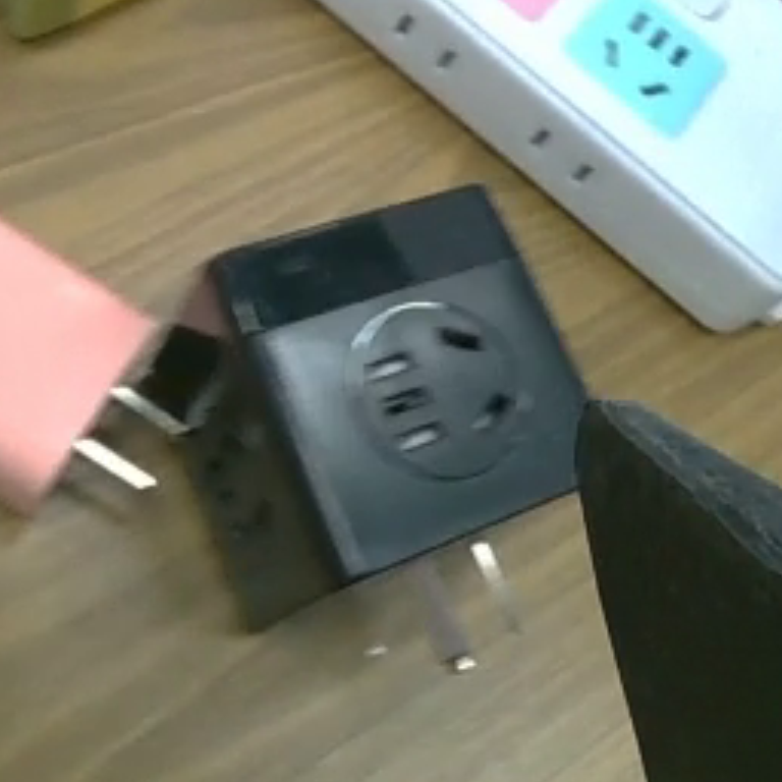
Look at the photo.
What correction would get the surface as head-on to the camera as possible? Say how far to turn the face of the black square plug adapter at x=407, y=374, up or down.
turn it 19° down
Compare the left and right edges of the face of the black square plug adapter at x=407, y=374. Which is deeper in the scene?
right
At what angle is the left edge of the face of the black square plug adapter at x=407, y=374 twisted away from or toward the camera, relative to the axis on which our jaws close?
16° toward
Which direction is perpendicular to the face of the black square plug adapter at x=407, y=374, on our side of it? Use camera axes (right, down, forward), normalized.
[0.34, -0.29, -0.89]
